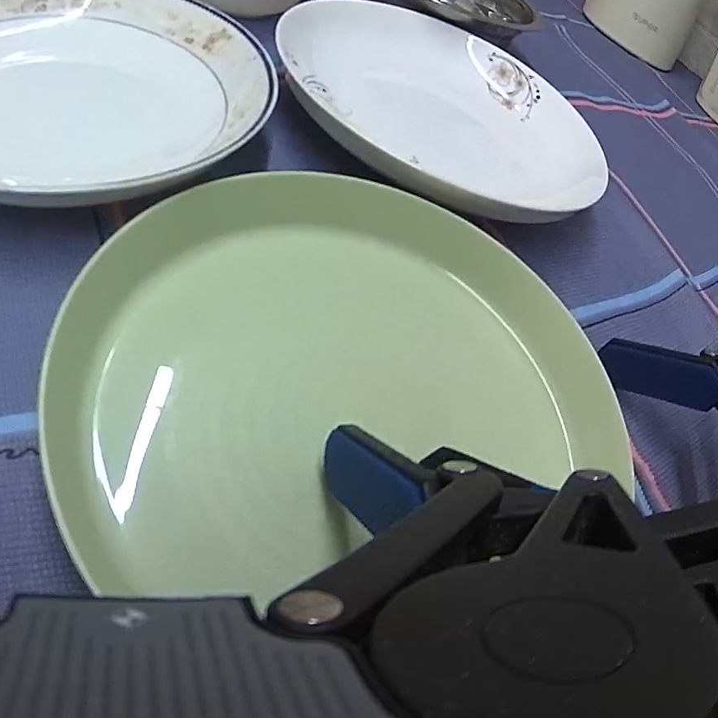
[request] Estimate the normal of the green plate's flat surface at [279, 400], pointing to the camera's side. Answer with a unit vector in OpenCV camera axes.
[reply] (0.37, -0.54, -0.76)
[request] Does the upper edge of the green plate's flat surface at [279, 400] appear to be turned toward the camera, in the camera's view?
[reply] No
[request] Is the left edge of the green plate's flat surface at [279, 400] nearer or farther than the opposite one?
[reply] Nearer
